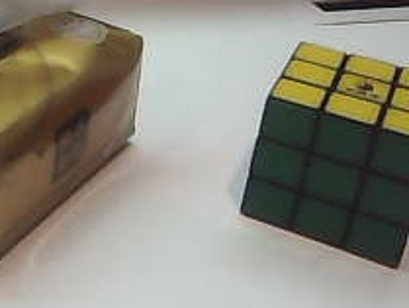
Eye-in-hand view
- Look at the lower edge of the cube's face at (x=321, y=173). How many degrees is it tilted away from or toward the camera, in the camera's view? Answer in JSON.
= {"direction": "away", "degrees": 30}
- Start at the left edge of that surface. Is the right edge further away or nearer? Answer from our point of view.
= nearer
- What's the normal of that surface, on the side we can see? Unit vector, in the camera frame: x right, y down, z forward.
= x=-0.29, y=0.47, z=-0.83
